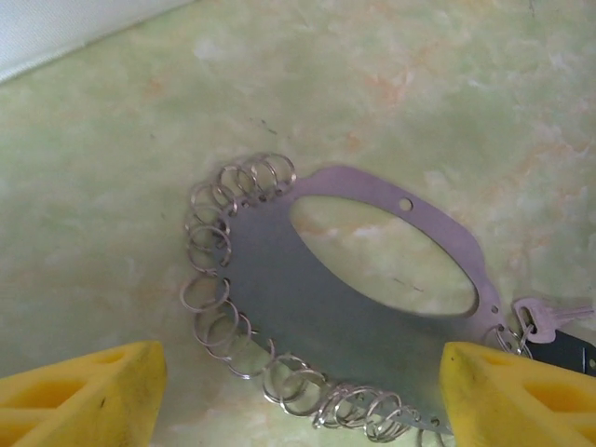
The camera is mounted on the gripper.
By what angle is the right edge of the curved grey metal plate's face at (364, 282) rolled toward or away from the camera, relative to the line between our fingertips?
Away from the camera by 10 degrees
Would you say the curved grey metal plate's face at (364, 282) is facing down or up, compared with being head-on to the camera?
Up
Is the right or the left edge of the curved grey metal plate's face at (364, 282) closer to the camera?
The left edge
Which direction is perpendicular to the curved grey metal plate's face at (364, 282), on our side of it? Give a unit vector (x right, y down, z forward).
[0.16, -0.32, -0.93]
